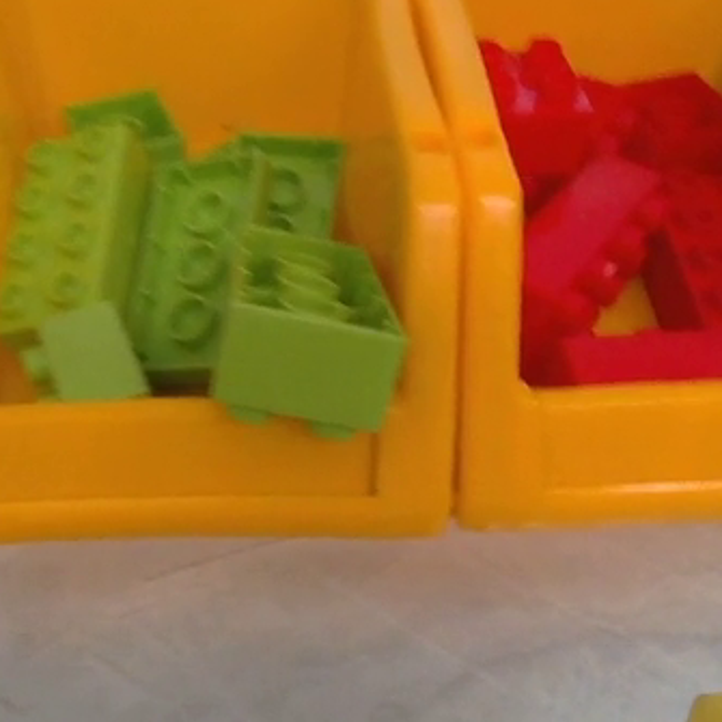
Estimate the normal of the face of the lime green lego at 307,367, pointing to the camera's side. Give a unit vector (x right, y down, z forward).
(0.08, 0.30, -0.95)
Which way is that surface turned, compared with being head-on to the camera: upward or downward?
Down.
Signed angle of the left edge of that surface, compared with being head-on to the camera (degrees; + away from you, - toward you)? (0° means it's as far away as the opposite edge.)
-1
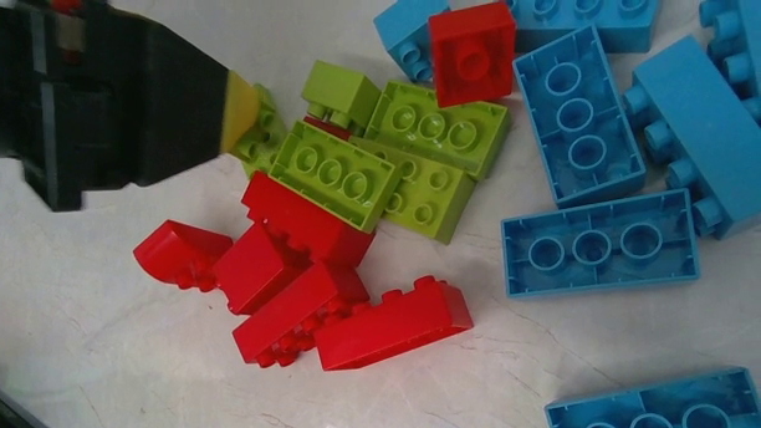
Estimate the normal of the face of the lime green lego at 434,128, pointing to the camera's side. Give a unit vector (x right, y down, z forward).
(-0.49, -0.16, -0.86)
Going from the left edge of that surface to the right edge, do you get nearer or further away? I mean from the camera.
Nearer.
